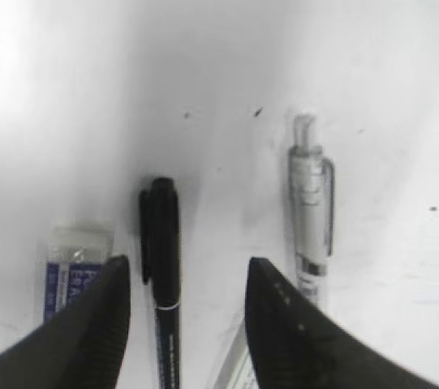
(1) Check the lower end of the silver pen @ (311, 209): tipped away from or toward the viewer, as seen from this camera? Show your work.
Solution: Ends: lower (316, 309); upper (307, 114)
Axis, upper to lower (right, down, forward): [0.12, 0.89, 0.44]
Result: away
